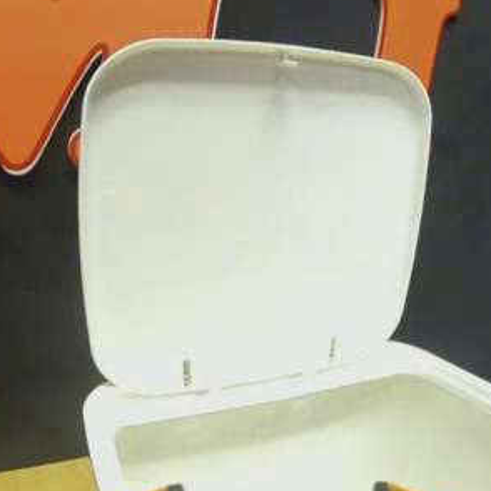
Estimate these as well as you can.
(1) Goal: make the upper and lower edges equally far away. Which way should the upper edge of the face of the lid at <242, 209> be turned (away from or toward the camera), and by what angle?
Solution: turn it 12 degrees away from the camera
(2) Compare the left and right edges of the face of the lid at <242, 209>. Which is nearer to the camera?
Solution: left
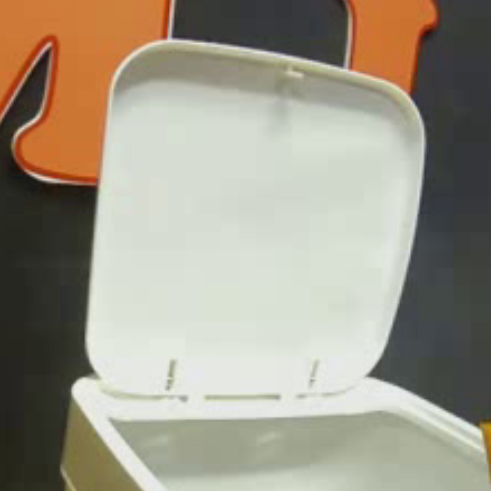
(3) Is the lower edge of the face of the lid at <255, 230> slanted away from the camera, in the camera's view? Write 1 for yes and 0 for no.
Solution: 1
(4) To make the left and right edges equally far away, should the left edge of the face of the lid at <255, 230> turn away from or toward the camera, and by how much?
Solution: turn it 31 degrees away from the camera
